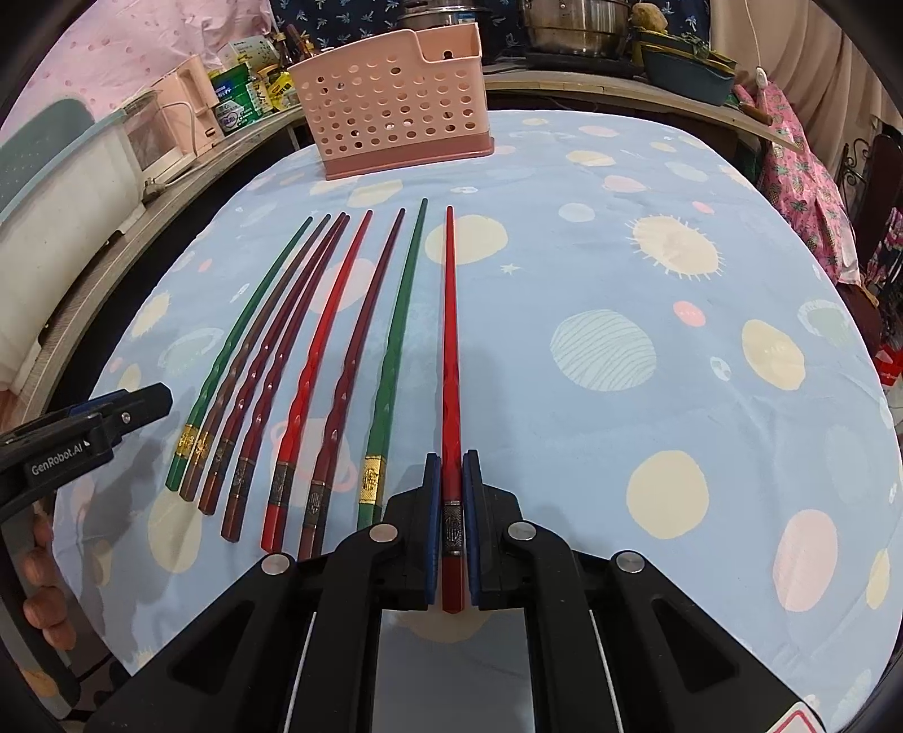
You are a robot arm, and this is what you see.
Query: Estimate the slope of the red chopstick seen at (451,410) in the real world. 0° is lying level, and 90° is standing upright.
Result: 3 deg.
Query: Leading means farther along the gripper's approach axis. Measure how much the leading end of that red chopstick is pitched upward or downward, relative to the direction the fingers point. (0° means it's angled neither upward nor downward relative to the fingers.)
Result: Upward by 39 deg.
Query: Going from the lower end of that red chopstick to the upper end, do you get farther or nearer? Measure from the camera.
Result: Farther.
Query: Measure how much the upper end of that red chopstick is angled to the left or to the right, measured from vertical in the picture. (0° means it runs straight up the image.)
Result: To the left by 1 deg.
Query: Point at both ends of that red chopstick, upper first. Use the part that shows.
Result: (449,206) and (453,613)
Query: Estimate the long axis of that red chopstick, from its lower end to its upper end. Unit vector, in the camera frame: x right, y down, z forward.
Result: x=-0.01, y=-0.79, z=0.62
